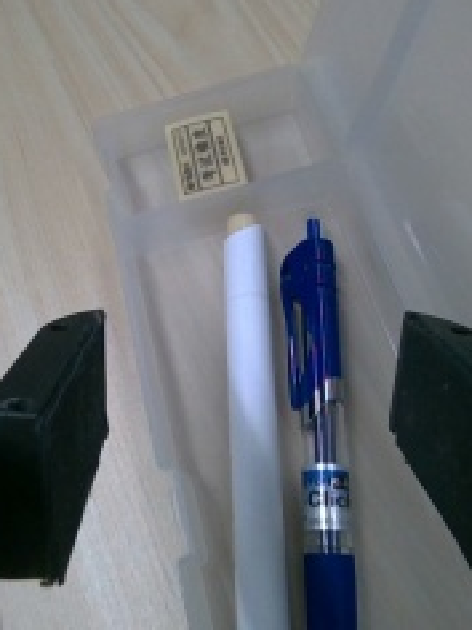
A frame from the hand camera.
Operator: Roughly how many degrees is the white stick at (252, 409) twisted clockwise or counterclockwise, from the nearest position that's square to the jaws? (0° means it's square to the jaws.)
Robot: CCW by 2°
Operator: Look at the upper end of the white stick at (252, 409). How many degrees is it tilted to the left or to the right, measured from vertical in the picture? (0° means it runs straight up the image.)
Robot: Left by 3°
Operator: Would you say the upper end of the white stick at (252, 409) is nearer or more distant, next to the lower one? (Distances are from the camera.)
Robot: More distant
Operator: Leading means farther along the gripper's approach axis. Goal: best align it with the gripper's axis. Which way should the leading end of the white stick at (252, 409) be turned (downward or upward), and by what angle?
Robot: Turn it down by 48°
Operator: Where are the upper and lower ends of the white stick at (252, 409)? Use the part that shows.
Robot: (240, 214) and (265, 628)
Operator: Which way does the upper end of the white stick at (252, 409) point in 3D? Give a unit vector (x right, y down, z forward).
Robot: x=-0.05, y=-0.92, z=0.39
